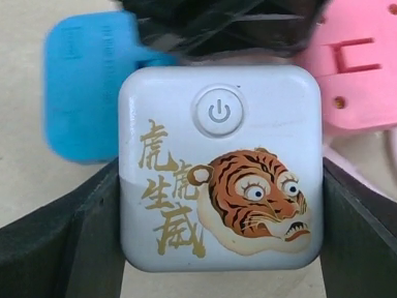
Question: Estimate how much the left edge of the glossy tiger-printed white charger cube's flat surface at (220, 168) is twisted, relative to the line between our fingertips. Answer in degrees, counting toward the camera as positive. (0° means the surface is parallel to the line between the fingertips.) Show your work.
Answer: Normal (right, down, forward): [-0.02, -0.04, -1.00]
Line between the fingertips: [1.00, 0.00, -0.07]
Result: 3

